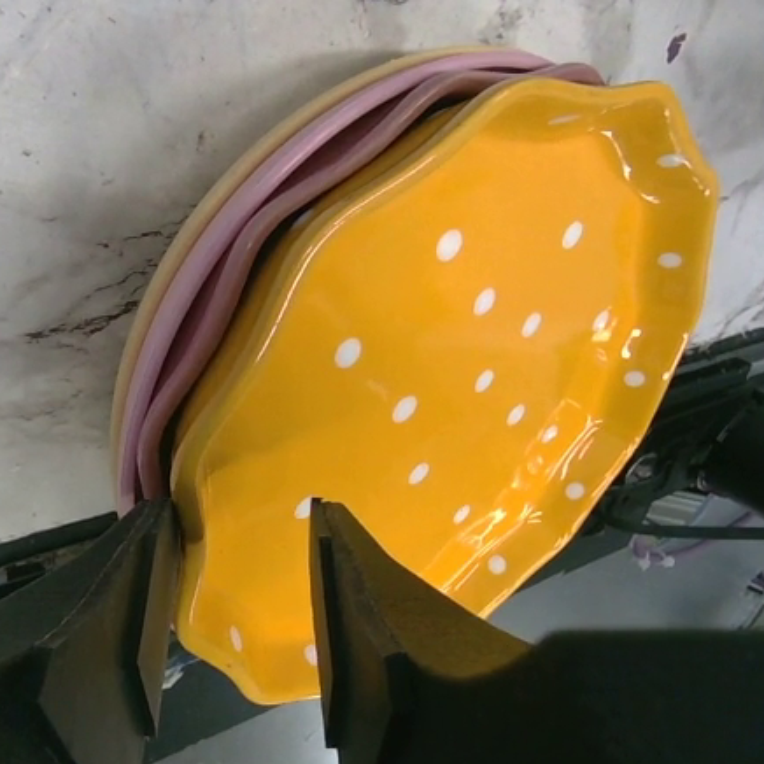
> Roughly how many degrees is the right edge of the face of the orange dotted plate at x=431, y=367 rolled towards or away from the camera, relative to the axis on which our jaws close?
Away by 33 deg
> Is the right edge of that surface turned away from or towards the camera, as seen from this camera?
Away
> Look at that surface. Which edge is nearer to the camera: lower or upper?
Upper
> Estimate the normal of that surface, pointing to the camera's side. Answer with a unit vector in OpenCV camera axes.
[0.64, 0.47, -0.61]
